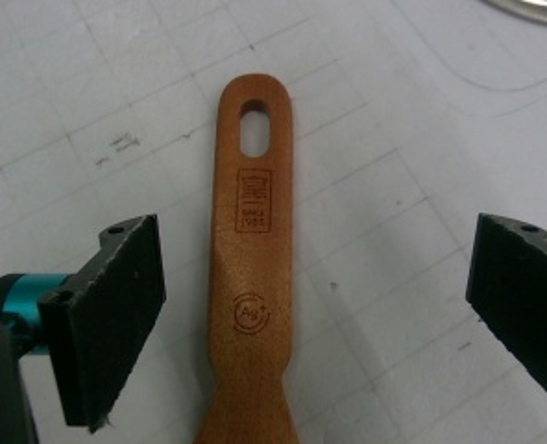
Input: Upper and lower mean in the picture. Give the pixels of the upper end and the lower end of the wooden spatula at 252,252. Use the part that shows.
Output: 255,74 and 249,443
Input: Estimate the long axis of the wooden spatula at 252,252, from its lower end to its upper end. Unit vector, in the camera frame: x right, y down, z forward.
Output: [0.00, -0.97, 0.25]
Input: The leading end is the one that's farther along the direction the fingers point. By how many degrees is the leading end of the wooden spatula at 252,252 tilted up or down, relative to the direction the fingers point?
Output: up by 57 deg
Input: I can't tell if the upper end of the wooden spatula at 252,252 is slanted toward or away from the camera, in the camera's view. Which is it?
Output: away
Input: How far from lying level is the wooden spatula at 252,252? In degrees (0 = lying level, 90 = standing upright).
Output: 3 deg
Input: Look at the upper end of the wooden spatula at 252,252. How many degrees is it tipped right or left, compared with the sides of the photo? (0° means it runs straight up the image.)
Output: right by 1 deg
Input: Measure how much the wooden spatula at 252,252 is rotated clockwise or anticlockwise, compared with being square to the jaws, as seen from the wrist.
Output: 0 deg
